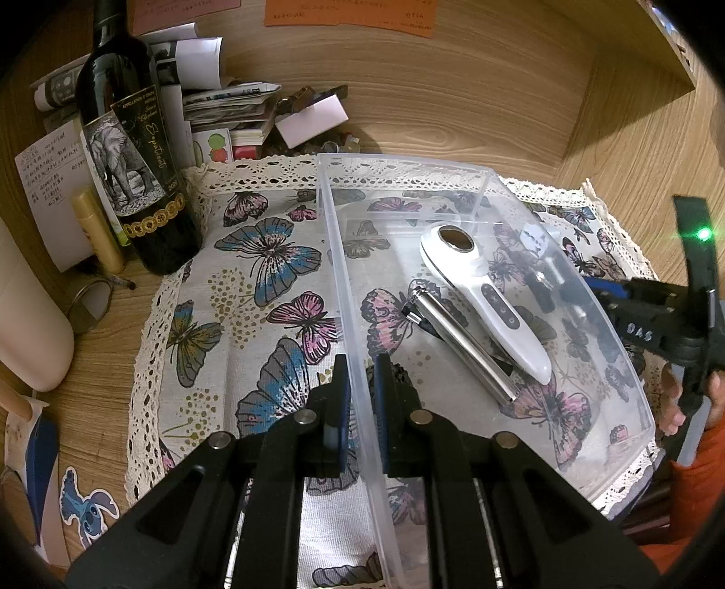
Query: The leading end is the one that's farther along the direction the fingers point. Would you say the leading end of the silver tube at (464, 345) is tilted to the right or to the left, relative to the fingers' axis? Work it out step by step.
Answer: Ends: upper (414, 289); lower (512, 402)
Axis, lower to upper (right, down, forward): x=-0.57, y=-0.70, z=0.43
Fingers: x=-0.01, y=-0.27, z=0.96
Result: To the left.
